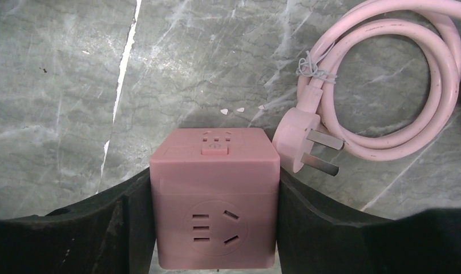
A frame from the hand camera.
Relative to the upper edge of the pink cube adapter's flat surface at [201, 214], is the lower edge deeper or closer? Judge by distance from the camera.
Deeper.
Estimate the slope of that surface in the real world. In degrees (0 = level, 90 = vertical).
2°.
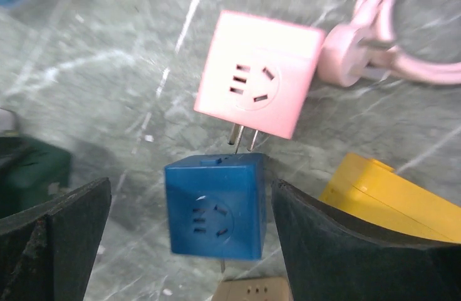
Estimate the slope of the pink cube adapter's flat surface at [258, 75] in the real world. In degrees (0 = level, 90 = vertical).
0°.
